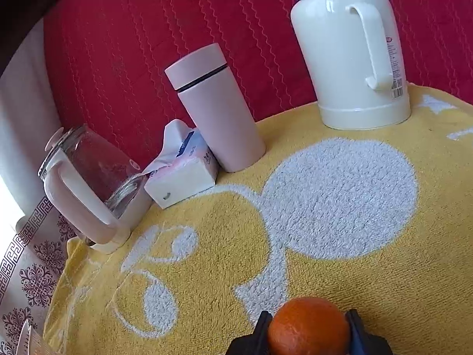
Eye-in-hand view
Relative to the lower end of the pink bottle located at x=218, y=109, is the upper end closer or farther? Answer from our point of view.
closer
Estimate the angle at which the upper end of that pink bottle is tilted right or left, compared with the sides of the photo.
left by 28°
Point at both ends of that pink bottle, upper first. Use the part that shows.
x=188, y=54 and x=248, y=166
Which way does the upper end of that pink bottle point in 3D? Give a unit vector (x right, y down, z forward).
[-0.46, -0.74, -0.49]
